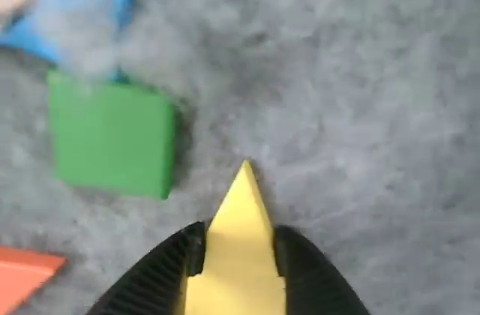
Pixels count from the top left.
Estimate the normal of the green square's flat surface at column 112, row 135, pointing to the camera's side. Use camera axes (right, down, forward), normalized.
[-0.04, 0.38, -0.92]
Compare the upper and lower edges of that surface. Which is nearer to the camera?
Upper
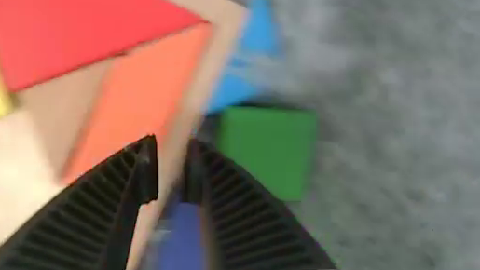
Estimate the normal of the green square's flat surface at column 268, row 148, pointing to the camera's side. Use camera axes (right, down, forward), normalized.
[0.27, 0.18, -0.95]
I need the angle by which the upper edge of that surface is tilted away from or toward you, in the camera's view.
Toward by 13°
